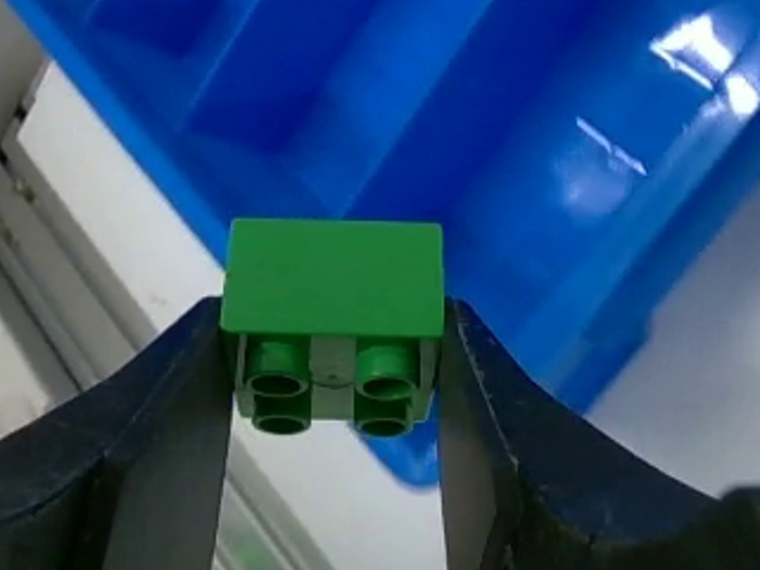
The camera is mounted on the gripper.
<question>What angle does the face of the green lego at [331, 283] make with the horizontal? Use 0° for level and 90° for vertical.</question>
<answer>49 degrees.</answer>
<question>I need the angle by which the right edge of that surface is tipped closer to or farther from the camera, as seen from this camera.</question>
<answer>Farther by 1 degree.</answer>
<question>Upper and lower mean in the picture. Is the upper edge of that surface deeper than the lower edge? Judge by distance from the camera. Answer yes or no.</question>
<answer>Yes.</answer>
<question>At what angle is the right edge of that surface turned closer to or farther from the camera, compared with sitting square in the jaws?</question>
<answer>Farther by 3 degrees.</answer>
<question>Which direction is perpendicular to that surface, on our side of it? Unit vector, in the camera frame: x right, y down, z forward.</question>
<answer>(0.06, -0.58, -0.81)</answer>
